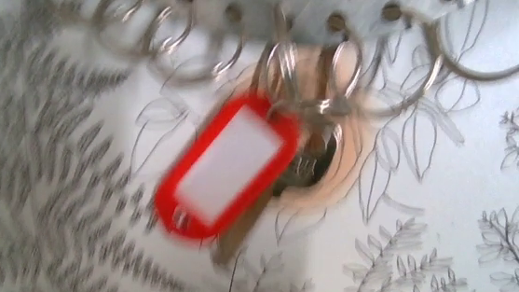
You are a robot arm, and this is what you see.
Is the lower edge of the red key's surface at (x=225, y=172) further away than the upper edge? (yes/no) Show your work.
Normal (right, down, forward): (-0.03, 0.21, -0.98)
Result: yes
